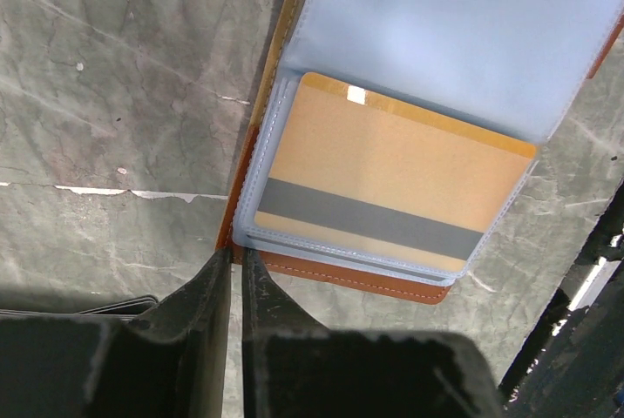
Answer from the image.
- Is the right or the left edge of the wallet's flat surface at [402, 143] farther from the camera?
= right
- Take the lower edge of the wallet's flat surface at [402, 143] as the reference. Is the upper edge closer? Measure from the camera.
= yes
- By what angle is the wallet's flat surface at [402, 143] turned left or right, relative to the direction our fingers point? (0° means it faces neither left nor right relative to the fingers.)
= right by 3°
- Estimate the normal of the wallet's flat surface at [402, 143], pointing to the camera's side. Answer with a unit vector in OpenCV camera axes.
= x=0.17, y=0.43, z=-0.89
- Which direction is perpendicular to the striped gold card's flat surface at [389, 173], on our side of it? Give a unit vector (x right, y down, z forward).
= x=0.16, y=0.46, z=-0.88
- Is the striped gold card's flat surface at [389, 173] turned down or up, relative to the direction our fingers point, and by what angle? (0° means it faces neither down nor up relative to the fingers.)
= up by 23°
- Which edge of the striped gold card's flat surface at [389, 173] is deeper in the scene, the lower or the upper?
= lower
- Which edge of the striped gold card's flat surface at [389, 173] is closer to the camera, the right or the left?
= left
